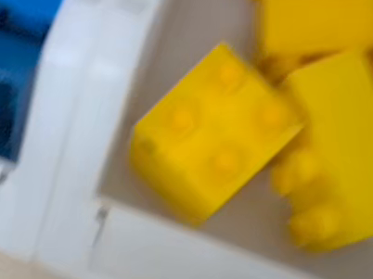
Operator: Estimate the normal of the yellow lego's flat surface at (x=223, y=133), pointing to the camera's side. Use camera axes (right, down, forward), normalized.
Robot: [0.16, -0.24, -0.96]
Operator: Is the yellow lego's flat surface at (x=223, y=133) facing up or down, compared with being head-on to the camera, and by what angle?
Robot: 14° up.
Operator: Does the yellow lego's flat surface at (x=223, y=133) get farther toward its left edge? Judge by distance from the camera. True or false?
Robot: False.
